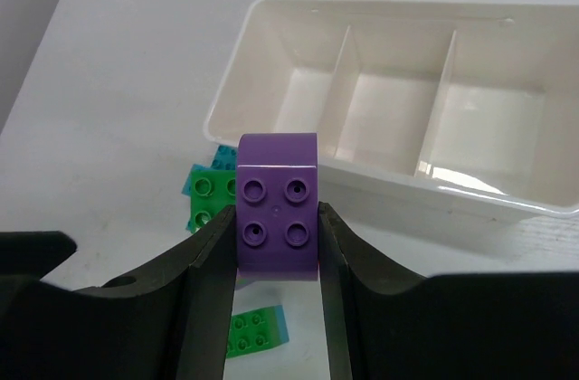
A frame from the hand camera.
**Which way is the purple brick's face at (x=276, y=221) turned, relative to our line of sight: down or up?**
down

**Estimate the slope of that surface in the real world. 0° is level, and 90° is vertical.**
28°

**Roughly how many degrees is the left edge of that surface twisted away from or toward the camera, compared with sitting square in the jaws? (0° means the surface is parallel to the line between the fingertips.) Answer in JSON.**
{"direction": "none", "degrees": 0}

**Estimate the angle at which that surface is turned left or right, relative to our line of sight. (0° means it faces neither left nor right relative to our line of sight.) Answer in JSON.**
{"direction": "left", "degrees": 3}

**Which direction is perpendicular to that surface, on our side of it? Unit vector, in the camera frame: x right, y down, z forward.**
x=-0.01, y=0.11, z=-0.99

